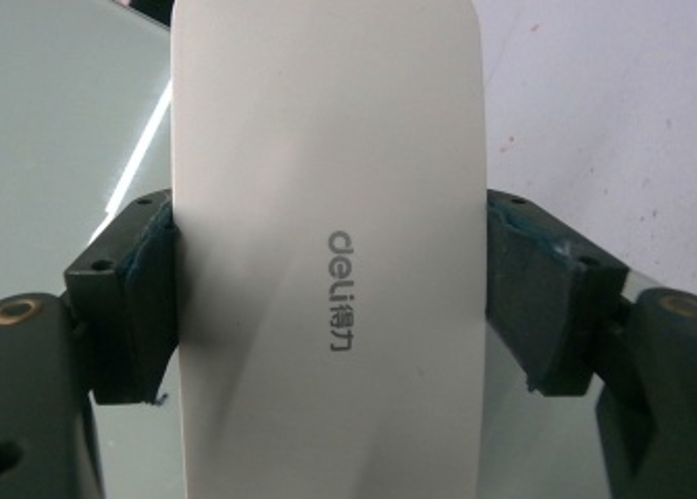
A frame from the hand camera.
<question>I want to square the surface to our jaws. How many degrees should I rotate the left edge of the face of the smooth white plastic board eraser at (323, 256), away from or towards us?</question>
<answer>Turn it away from us by 2 deg.</answer>
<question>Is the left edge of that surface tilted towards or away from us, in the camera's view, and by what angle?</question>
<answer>Towards us by 4 deg.</answer>
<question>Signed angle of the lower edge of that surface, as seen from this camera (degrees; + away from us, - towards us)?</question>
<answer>4</answer>
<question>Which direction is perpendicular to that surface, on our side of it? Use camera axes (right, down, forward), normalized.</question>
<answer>(0.13, 0.05, -0.99)</answer>
